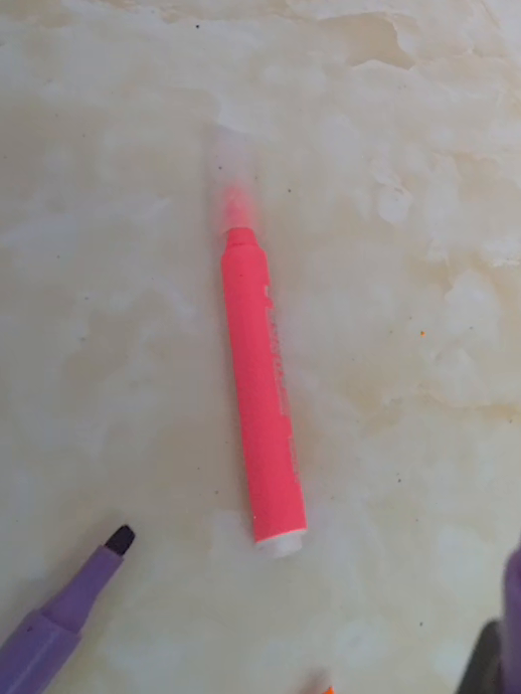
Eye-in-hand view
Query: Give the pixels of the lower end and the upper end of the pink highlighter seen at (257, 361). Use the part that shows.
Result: (283, 554) and (231, 171)
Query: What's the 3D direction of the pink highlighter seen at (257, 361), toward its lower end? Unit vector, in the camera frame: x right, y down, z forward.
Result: x=0.15, y=0.94, z=-0.31
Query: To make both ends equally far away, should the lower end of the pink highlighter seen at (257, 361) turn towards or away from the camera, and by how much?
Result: turn it 18 deg away from the camera
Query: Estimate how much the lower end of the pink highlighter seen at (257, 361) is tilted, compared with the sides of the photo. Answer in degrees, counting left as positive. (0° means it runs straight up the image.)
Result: -8
